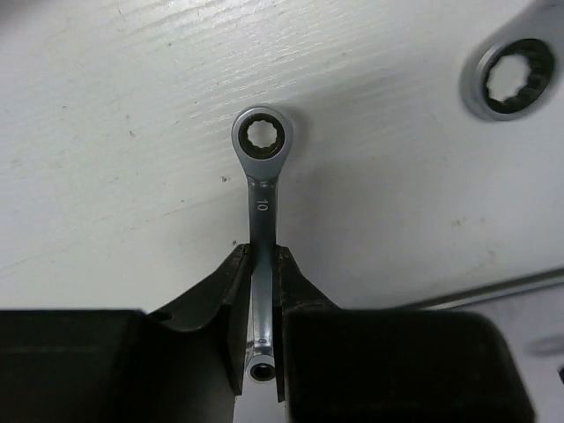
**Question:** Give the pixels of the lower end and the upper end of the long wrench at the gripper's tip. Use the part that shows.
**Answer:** (262, 382) and (262, 106)

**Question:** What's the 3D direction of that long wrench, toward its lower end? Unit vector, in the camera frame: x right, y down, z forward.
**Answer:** x=-0.02, y=0.94, z=0.34

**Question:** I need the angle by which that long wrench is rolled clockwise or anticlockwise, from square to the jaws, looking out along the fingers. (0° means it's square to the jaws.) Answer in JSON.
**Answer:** {"direction": "clockwise", "degrees": 1}

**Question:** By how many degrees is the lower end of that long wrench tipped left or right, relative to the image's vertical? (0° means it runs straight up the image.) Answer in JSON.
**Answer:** {"direction": "none", "degrees": 0}

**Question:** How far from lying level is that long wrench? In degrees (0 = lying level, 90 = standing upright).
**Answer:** 7°.

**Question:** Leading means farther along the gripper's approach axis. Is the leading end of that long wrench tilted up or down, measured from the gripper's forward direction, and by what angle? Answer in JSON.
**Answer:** {"direction": "up", "degrees": 60}

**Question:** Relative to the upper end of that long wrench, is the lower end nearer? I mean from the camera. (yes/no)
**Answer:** No.

